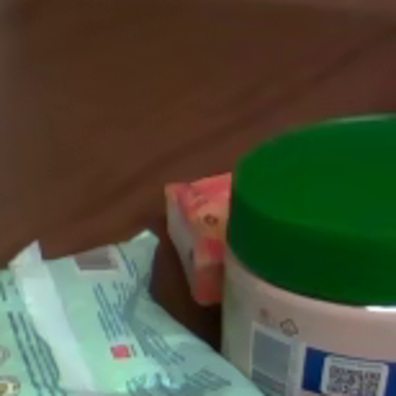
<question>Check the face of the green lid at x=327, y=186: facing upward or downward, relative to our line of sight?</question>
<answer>Upward.</answer>
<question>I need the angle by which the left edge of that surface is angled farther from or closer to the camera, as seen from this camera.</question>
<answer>1 degree farther from the camera.</answer>
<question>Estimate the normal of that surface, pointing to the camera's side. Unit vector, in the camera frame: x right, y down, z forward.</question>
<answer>[-0.05, -0.85, -0.53]</answer>
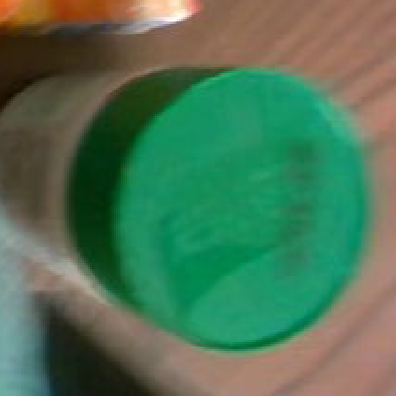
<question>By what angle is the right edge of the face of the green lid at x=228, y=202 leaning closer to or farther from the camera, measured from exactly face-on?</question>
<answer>34 degrees farther from the camera.</answer>
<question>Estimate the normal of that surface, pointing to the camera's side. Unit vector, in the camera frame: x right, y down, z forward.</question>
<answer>[0.53, 0.11, -0.84]</answer>
